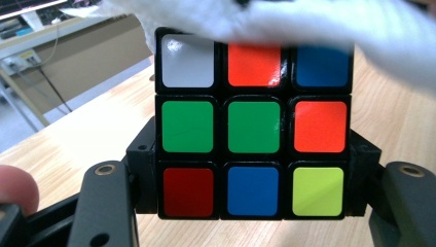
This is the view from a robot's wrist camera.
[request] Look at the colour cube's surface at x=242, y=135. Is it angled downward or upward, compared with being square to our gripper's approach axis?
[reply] Upward
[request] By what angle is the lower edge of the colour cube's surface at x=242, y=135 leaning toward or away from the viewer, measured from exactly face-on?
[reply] 9° away from the viewer
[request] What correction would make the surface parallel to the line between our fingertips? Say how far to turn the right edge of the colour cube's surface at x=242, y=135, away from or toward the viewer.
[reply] Turn it 3° away from the viewer
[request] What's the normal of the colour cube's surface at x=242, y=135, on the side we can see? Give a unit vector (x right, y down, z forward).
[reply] (-0.05, 0.10, -0.99)
